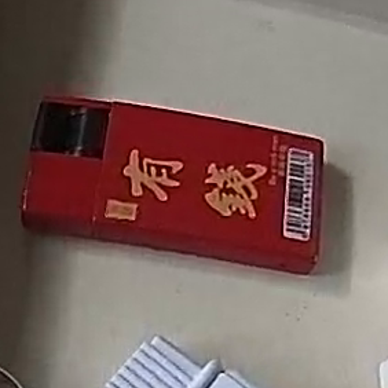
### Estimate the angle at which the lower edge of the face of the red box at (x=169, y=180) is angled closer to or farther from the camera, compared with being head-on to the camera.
closer by 27°

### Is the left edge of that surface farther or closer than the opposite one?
closer

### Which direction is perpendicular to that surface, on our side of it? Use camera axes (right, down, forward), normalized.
x=0.16, y=-0.44, z=-0.88

